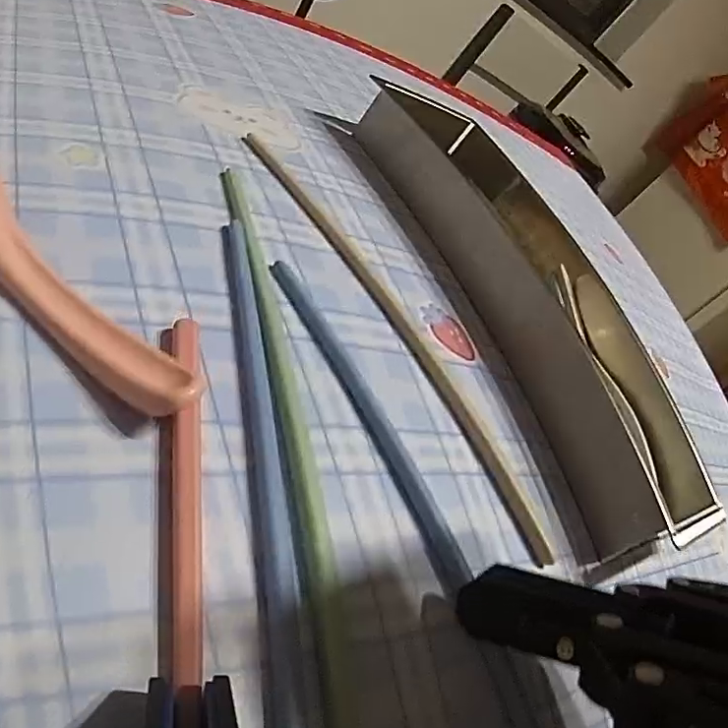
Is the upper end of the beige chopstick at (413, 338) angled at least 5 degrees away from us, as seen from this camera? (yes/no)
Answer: Yes.
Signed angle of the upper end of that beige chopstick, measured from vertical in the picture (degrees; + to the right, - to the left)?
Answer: -35
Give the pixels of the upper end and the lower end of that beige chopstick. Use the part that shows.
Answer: (246, 136) and (549, 564)
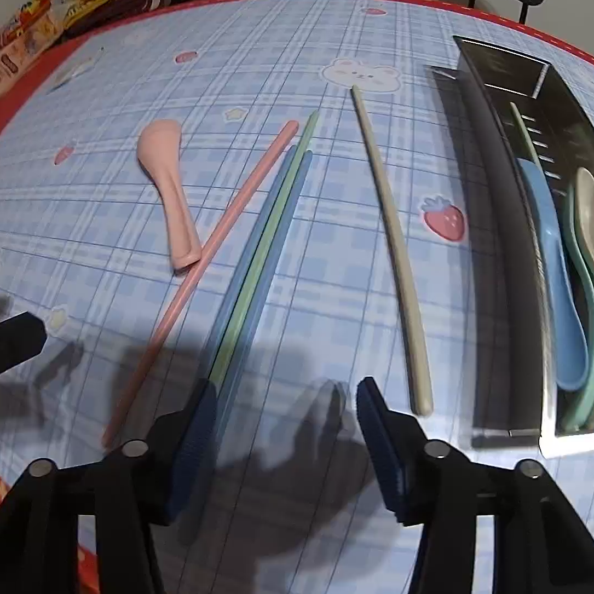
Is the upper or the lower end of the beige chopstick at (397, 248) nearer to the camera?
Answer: The lower end.
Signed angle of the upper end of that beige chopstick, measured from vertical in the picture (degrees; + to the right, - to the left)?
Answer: -12
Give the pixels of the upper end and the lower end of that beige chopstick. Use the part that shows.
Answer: (351, 86) and (423, 416)
